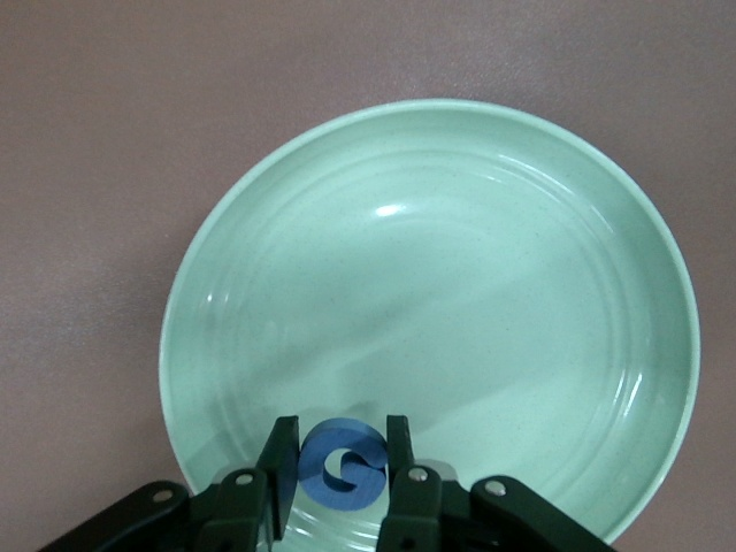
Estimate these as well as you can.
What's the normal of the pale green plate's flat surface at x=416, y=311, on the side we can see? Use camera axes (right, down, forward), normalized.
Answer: (0.02, 0.18, -0.98)
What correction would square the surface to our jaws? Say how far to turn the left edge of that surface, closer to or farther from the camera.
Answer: turn it farther from the camera by 1°
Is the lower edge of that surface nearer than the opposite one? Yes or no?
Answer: no
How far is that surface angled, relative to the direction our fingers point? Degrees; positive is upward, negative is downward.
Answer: -4
